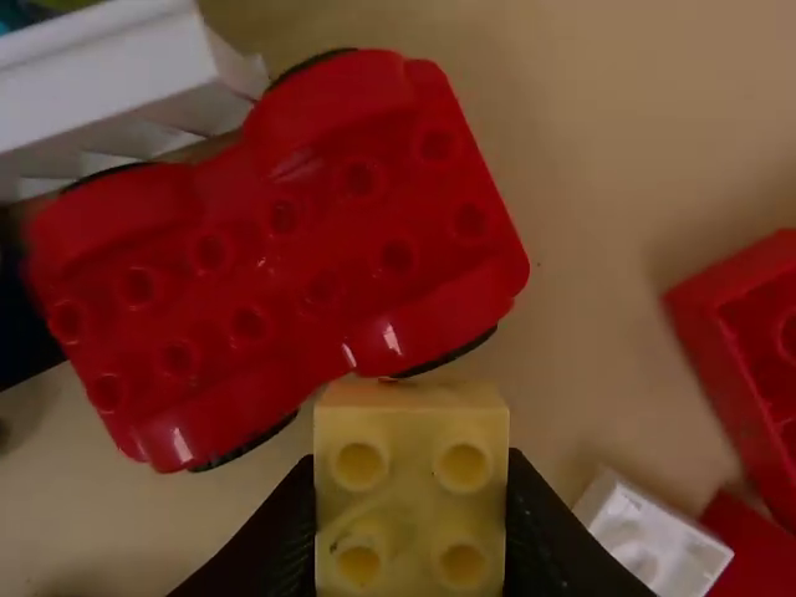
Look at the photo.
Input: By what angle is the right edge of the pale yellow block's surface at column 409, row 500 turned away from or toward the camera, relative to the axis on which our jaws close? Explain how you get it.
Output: Normal (right, down, forward): (0.00, -0.06, -1.00)
Line between the fingertips: (1.00, -0.01, -0.03)
Result: 2° away
